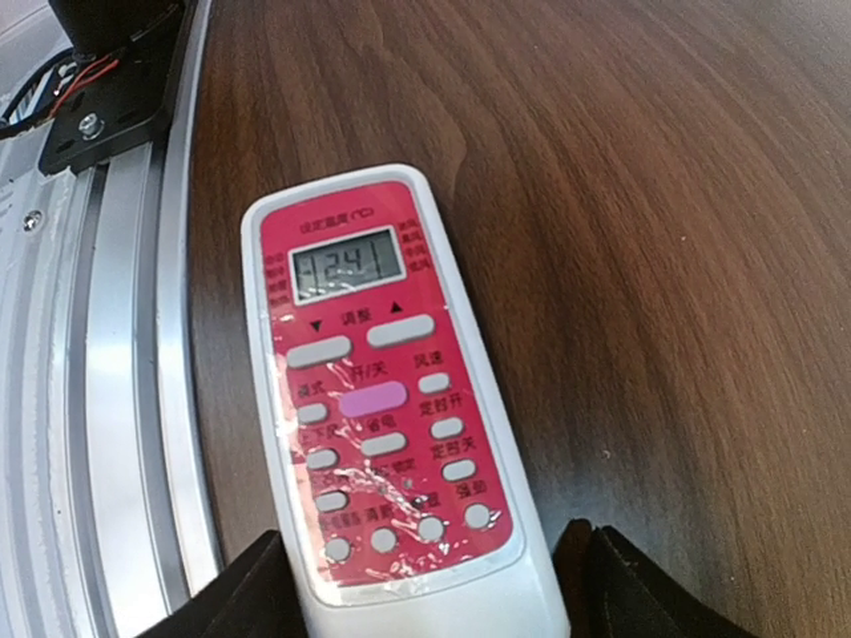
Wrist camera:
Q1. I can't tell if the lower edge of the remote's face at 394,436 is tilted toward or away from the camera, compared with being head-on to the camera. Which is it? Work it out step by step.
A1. Normal (right, down, forward): (-0.05, -0.42, -0.90)
Result: toward

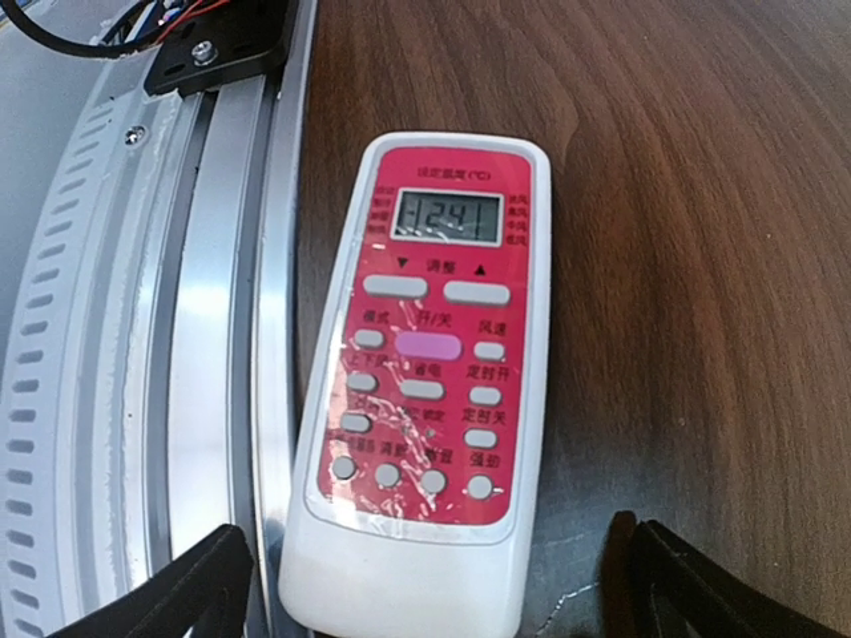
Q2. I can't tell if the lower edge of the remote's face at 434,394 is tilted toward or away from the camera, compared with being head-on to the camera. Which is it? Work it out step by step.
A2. Normal (right, down, forward): (-0.08, -0.33, -0.94)
Result: toward

